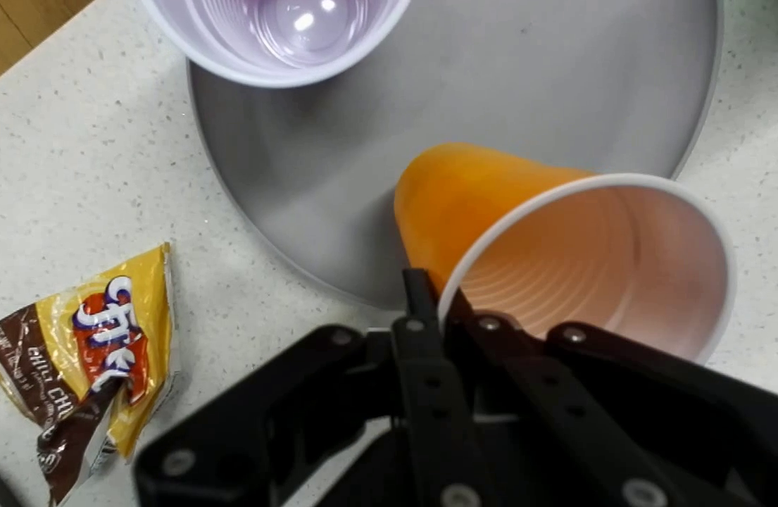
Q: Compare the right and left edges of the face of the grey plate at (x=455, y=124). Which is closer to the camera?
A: The left edge.
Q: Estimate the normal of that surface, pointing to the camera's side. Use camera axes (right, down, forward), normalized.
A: x=0.08, y=0.21, z=-0.97
